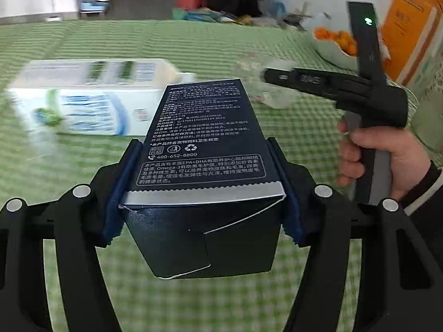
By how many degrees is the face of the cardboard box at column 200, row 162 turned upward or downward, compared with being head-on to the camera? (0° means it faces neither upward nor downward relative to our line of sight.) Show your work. Normal (right, down, forward): [-0.03, -0.79, -0.62]
Result: Upward by 53 degrees.
